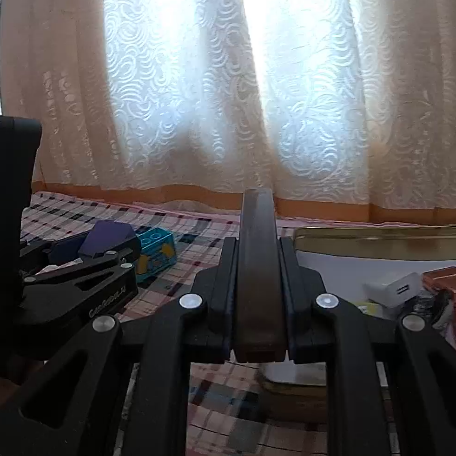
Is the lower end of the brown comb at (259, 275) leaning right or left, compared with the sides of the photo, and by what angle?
0 deg.
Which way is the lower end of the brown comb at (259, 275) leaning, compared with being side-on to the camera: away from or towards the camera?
Towards.
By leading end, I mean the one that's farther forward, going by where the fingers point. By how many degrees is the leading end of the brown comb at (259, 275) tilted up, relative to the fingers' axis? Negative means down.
13
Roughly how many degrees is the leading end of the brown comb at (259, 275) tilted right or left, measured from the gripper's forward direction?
1 deg right.
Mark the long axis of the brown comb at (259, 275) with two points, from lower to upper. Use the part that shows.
(259, 362) and (259, 188)
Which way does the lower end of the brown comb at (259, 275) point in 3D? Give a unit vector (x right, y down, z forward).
(-0.09, 0.63, -0.77)
